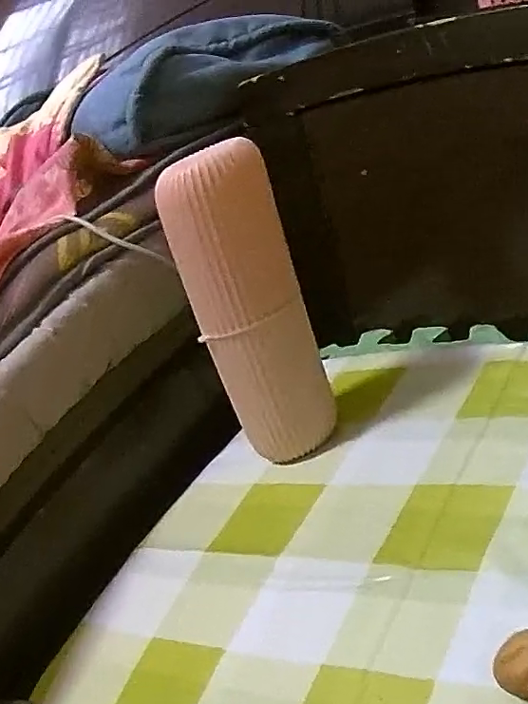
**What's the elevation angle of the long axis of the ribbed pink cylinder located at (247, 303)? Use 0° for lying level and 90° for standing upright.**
86 degrees

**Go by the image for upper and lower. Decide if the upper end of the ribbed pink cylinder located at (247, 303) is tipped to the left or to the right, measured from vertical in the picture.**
To the left

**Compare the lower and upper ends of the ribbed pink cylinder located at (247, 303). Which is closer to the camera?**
The upper end

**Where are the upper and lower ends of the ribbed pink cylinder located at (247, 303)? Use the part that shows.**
(199, 151) and (306, 454)

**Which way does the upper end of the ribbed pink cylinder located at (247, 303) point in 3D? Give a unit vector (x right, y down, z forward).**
x=-0.37, y=-0.85, z=-0.38

